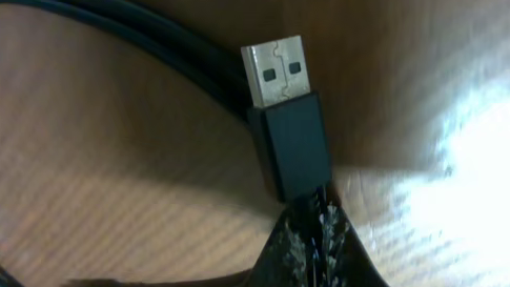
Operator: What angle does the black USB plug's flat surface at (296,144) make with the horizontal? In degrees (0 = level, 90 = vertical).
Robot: 37°
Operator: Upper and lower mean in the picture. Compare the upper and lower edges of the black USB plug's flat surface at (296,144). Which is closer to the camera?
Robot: upper
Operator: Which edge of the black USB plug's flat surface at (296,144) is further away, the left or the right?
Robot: right
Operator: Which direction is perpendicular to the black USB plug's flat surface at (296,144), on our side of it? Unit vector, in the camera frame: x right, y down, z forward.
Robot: x=0.30, y=0.18, z=-0.94
